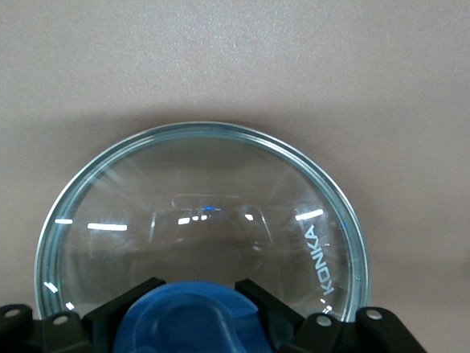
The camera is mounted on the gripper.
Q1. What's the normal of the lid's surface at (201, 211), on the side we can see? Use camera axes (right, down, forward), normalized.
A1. [0.08, 0.28, -0.96]

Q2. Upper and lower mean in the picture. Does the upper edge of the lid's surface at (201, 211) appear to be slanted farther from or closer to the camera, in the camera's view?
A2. closer

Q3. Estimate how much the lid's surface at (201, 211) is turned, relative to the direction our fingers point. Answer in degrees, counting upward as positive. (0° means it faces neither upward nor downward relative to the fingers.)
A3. -9

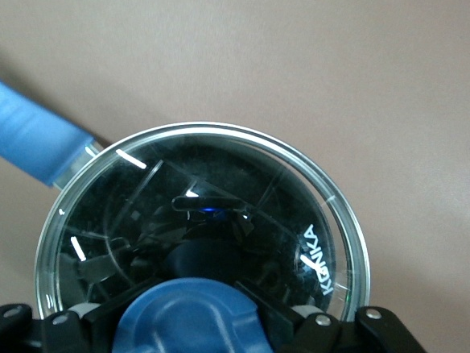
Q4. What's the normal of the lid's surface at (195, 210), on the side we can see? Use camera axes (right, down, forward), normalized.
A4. [0.10, 0.01, -0.99]

